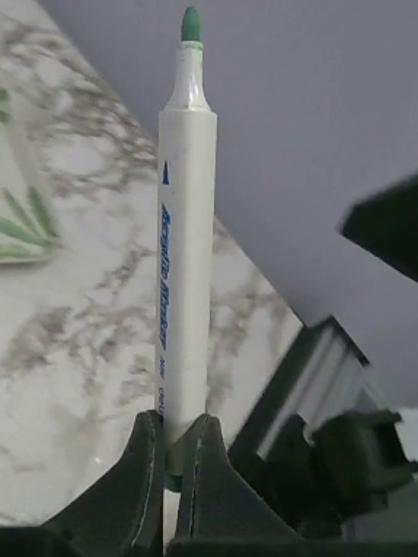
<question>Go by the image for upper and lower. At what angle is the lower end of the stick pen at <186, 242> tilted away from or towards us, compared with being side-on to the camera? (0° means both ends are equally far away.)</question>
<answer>7° away</answer>
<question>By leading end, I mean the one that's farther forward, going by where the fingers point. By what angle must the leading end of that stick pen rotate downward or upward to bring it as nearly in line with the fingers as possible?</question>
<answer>turn it 57° down</answer>
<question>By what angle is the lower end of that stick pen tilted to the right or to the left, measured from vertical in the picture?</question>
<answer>1° left</answer>
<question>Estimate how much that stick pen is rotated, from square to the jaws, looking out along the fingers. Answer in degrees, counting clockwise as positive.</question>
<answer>2</answer>
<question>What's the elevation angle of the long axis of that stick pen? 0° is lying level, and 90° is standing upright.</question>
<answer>37°</answer>
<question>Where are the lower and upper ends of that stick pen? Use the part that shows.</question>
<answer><182, 447> and <191, 7></answer>
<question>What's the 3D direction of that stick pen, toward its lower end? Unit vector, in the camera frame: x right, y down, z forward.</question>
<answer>(-0.03, 0.99, 0.17)</answer>
